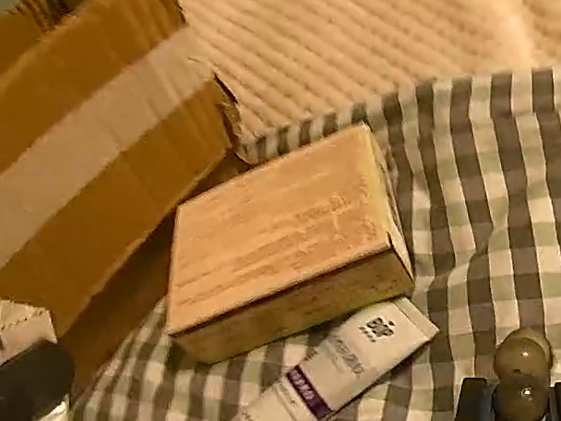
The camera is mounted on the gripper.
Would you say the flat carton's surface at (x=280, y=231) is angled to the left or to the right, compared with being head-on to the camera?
Left
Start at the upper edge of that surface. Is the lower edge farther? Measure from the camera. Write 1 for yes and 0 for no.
0
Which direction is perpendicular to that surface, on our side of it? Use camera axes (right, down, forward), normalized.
(-0.49, -0.57, -0.66)
